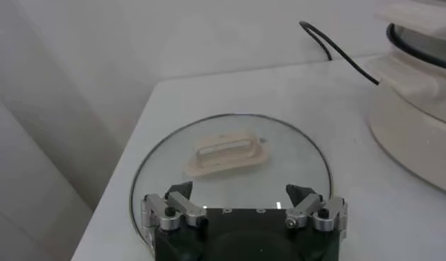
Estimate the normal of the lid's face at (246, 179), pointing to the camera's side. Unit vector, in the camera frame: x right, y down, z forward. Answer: x=-0.12, y=-0.77, z=-0.63
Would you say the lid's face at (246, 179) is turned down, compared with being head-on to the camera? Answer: No.
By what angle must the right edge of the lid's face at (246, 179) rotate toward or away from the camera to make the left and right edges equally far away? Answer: Turn it 3° away from the camera.
